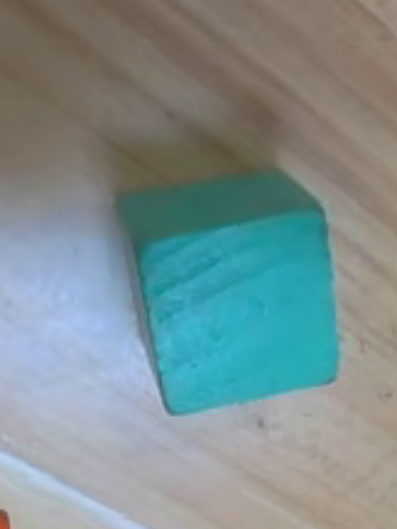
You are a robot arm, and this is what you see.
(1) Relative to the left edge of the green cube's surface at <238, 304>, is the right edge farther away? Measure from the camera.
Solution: Yes.
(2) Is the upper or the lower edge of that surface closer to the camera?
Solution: Upper.
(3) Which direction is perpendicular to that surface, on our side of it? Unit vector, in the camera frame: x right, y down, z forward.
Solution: [0.18, 0.26, -0.95]
